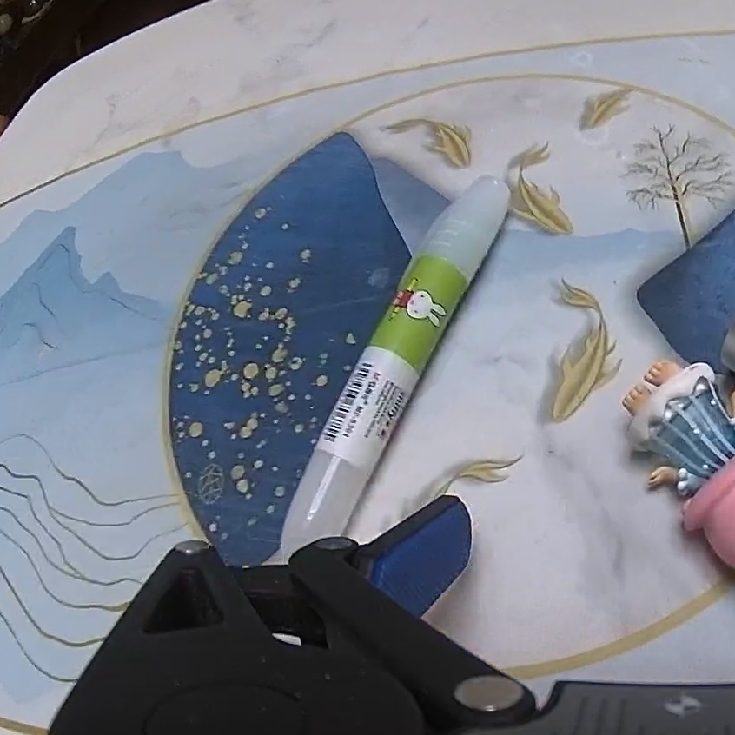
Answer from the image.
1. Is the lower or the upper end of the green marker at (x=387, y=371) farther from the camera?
upper
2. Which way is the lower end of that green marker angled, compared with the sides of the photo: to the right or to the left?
left
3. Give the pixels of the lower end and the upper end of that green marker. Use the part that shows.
(x=294, y=570) and (x=498, y=179)
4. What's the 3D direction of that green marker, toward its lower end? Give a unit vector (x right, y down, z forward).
(-0.47, 0.83, -0.32)
